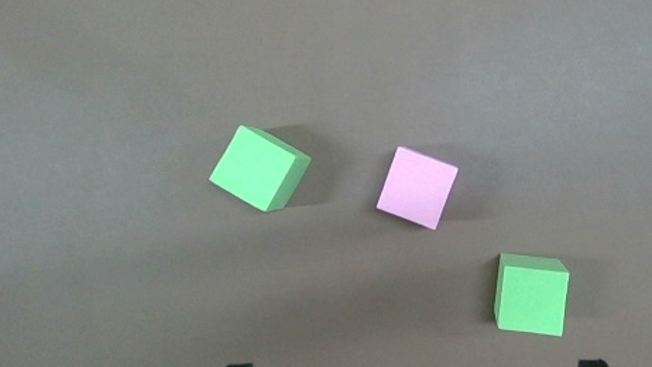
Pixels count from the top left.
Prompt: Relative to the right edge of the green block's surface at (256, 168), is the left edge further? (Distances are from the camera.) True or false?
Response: true

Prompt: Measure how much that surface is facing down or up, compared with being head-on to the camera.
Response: 0 deg

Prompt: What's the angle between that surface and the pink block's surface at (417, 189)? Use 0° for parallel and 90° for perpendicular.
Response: 3 deg

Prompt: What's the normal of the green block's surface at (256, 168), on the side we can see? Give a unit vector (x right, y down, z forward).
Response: x=-0.24, y=0.02, z=-0.97

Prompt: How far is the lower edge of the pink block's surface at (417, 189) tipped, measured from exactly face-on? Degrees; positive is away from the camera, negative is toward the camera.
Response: 4

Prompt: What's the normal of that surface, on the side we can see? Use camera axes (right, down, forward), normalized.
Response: x=-0.26, y=0.06, z=-0.96

